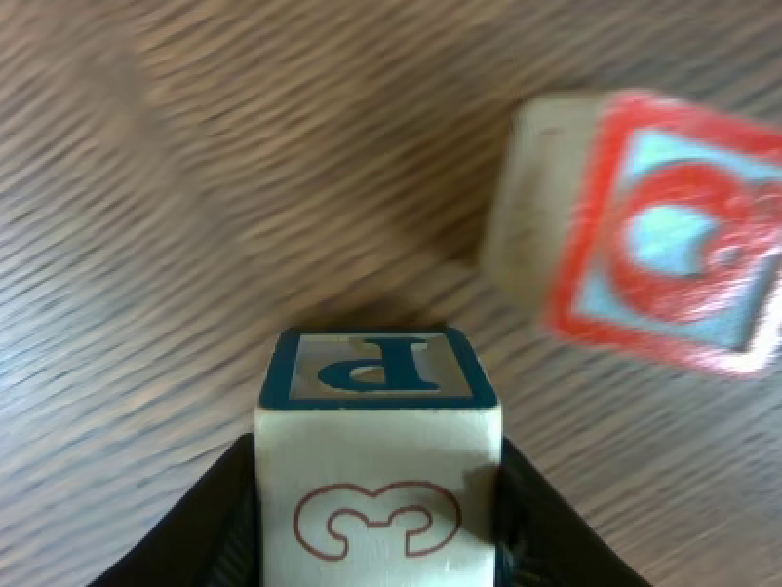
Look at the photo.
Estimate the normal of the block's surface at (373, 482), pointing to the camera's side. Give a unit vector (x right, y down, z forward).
x=0.09, y=0.27, z=-0.96
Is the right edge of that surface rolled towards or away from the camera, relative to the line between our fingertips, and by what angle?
Away by 4°.
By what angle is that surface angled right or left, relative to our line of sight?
Right by 4°.
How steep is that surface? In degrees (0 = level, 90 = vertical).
1°.
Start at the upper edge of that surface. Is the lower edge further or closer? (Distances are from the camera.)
Further.
